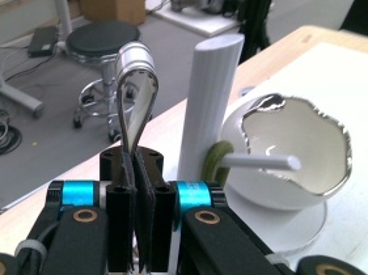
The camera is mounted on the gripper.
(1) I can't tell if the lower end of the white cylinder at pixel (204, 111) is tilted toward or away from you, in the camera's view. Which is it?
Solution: away from me
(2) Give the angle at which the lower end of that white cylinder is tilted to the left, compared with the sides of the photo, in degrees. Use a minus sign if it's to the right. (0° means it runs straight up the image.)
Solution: 14
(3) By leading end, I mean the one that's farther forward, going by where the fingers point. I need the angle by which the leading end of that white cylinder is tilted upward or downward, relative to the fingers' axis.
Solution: downward by 63 degrees
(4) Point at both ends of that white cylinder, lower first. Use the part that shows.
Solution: (187, 182) and (223, 32)
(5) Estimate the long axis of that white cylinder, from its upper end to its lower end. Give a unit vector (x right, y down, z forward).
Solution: (-0.14, 0.76, 0.64)
